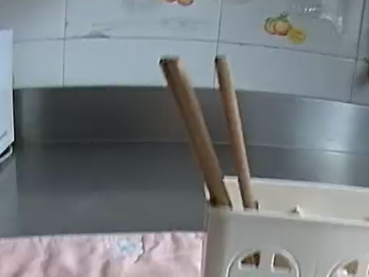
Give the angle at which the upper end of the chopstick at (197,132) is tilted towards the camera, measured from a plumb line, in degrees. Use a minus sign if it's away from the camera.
17
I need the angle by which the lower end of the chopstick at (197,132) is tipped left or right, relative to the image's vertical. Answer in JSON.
{"direction": "right", "degrees": 20}
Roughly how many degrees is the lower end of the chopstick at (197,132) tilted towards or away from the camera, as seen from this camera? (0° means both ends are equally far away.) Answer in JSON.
{"direction": "away", "degrees": 28}
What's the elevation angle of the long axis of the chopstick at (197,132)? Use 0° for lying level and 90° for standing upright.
63°
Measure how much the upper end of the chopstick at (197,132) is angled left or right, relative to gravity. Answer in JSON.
{"direction": "left", "degrees": 22}
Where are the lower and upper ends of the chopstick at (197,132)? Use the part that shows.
(224,209) and (169,55)
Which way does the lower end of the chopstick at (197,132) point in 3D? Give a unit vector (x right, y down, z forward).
(0.31, 0.83, 0.46)
